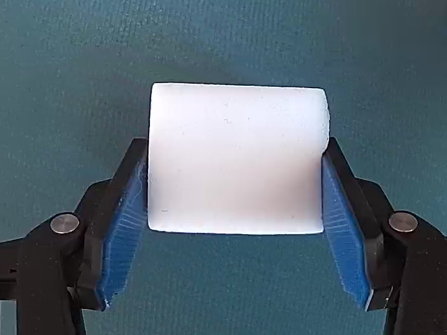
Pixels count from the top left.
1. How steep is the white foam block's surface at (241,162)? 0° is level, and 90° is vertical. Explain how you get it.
Normal (right, down, forward): [0.08, 0.08, -0.99]
Up: [0.10, 0.06, -0.99]
Result: 2 degrees
